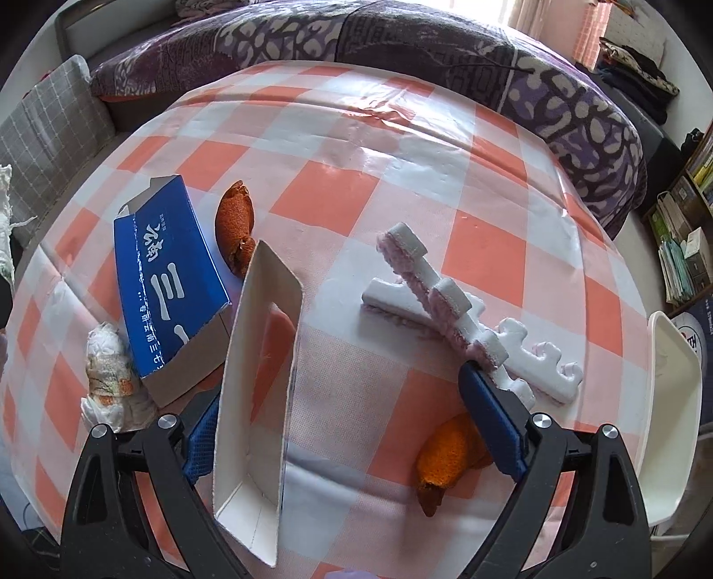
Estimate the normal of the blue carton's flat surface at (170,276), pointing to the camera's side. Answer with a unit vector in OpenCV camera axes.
x=-0.06, y=-0.37, z=-0.93
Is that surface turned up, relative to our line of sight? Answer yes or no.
yes
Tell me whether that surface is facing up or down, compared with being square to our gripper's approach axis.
up
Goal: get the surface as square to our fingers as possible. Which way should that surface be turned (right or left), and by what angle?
turn it right by 4°
